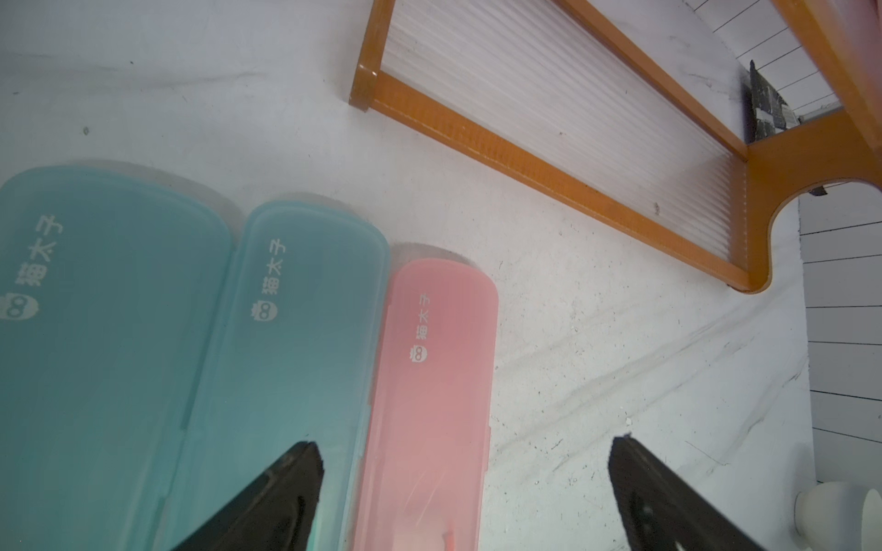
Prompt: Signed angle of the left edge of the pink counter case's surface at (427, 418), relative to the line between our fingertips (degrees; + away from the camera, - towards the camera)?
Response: -25

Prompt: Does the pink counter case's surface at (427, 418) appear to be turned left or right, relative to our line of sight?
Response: right

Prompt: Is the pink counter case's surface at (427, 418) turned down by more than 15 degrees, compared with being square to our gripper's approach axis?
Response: no

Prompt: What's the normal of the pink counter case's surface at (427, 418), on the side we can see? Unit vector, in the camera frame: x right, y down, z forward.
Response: (0.38, -0.10, -0.92)

